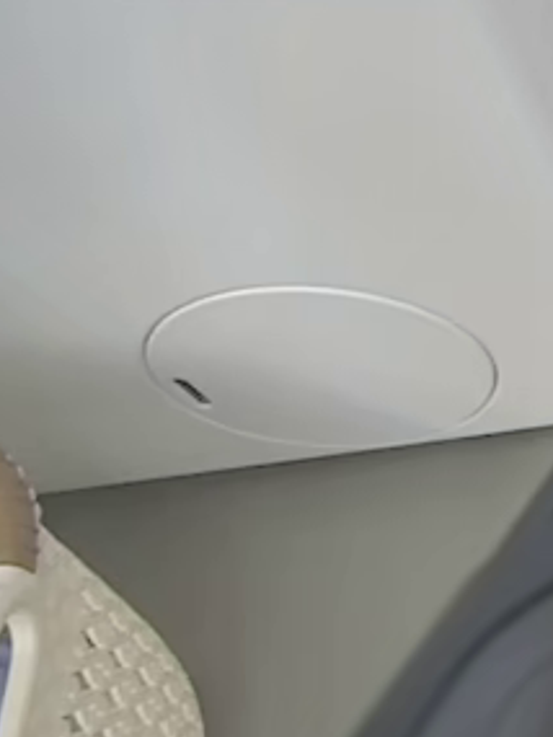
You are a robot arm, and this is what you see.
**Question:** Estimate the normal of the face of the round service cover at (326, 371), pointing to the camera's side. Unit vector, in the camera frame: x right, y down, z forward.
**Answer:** x=-0.13, y=0.88, z=-0.46

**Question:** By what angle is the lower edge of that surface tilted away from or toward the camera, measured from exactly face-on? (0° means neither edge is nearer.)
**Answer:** 62 degrees away from the camera

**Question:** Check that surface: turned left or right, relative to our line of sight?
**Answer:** Left

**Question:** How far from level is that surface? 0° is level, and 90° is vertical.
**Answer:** 89 degrees

